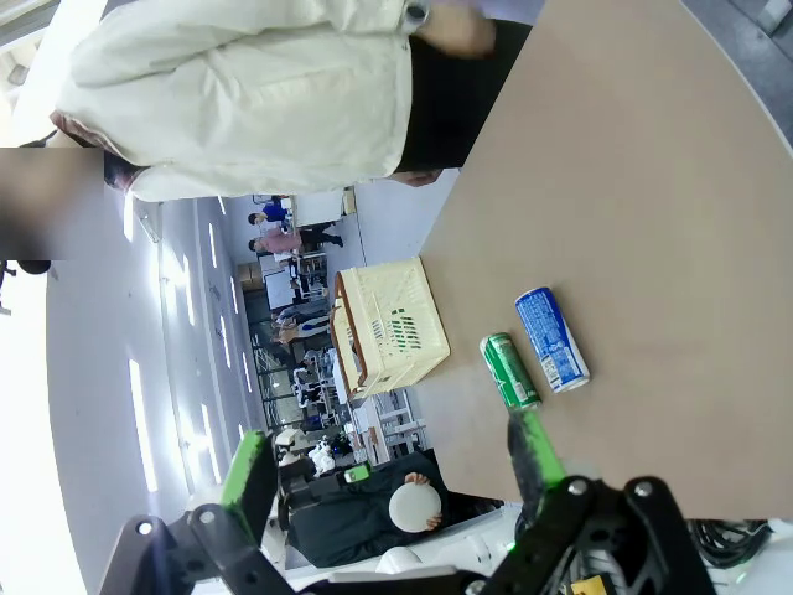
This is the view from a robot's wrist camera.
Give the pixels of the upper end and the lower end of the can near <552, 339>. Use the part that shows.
<529, 291> and <574, 388>

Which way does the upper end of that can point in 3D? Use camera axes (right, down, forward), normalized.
(-0.30, -0.84, 0.45)

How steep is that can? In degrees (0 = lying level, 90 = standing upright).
0 deg

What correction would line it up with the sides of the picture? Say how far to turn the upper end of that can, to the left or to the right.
Turn it right by 25 deg

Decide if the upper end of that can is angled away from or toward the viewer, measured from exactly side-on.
Away

